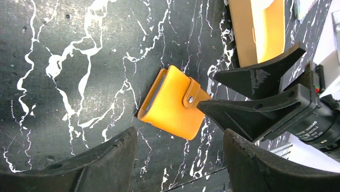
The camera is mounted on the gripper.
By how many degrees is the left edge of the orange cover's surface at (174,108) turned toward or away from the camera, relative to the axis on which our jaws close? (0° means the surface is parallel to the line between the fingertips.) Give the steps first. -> Normal (right, down, forward): x=0.61, y=0.21, z=-0.76
Line between the fingertips: x=1.00, y=0.00, z=-0.06
Result: Toward by 41°.
